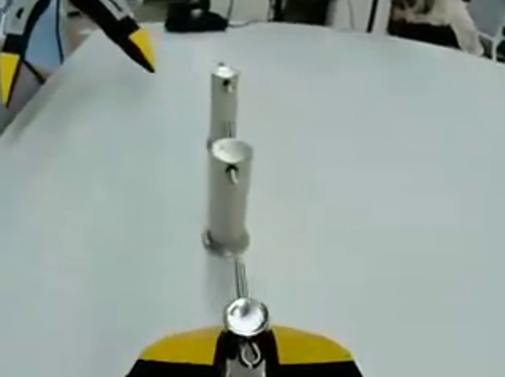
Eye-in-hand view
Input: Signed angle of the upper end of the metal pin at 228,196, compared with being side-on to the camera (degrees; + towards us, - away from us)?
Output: 45
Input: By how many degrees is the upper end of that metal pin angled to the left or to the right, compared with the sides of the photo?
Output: right by 4°
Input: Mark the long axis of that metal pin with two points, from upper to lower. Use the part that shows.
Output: 232,139 and 225,254
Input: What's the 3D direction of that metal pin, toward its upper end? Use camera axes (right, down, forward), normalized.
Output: x=0.09, y=-0.74, z=-0.66
